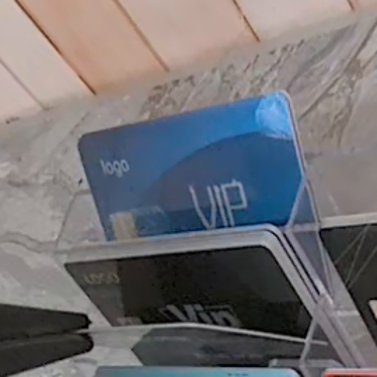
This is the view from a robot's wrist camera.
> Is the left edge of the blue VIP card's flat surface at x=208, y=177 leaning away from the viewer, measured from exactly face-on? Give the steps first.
Normal (right, down, forward): [-0.69, 0.07, -0.72]
Result: Yep.
